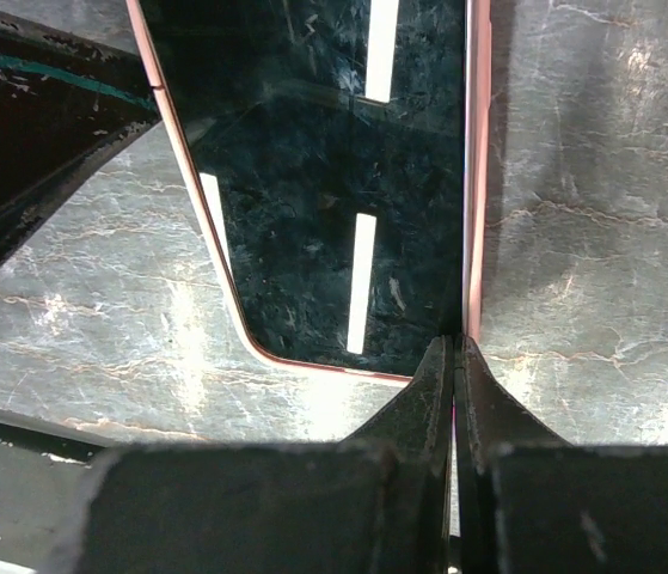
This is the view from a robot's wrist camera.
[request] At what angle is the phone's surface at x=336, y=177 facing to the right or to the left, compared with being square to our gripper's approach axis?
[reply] To the left by 8 degrees.
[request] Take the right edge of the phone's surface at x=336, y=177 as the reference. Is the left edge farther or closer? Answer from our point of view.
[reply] Farther.
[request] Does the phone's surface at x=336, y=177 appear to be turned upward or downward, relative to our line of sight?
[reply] Downward.
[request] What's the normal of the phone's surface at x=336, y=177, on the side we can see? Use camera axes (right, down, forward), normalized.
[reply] x=-0.32, y=0.53, z=-0.79
